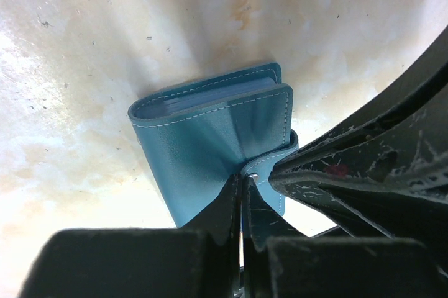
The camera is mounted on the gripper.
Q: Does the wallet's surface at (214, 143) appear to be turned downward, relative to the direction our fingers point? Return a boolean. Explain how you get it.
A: Normal (right, down, forward): [0.30, 0.60, -0.74]
Fingers: [0.04, -0.76, 0.64]
Result: False
